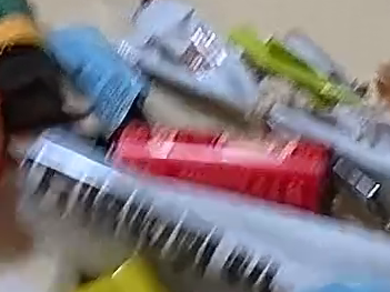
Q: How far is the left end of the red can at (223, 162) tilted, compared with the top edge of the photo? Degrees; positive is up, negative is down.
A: 10
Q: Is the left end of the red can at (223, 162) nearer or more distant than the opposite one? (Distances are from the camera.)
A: more distant
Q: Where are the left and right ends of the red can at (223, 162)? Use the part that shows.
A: (112, 143) and (333, 183)
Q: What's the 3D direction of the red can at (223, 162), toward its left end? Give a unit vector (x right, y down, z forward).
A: x=-0.96, y=-0.16, z=0.22
